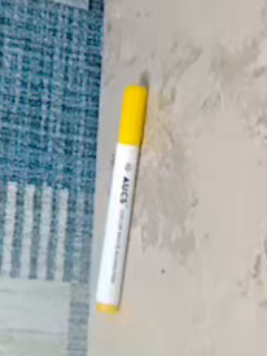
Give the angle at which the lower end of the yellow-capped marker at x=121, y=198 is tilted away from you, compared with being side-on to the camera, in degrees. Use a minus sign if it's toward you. 4
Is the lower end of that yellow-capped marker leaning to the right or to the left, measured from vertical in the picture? Left
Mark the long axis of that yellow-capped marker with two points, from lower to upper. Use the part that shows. x=105, y=312 and x=137, y=84
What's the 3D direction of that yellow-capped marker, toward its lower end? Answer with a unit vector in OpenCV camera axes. x=-0.15, y=0.99, z=0.05
